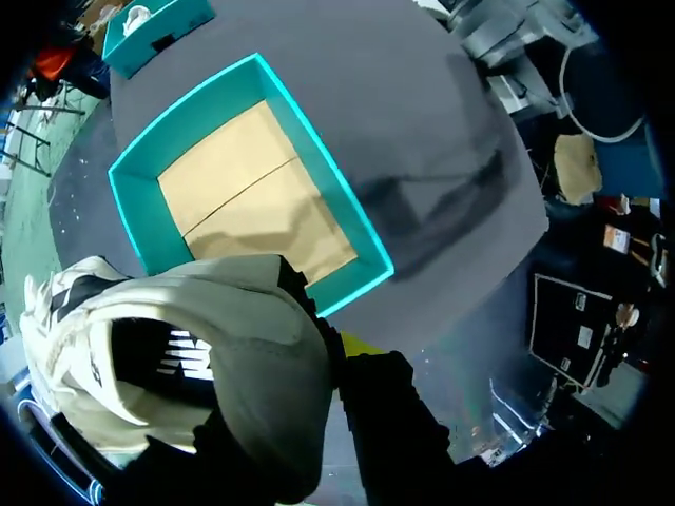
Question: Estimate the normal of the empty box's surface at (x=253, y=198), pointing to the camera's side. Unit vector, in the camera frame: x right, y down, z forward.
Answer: (0.15, 0.14, -0.98)

